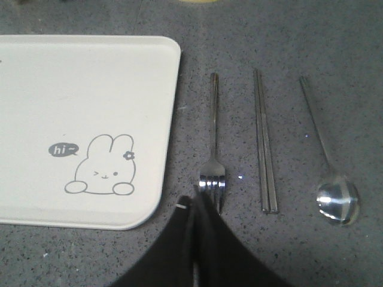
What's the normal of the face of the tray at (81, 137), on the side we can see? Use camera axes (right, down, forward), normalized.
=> x=-0.04, y=-0.55, z=-0.84
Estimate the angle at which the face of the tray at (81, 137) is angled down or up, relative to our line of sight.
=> up by 37°
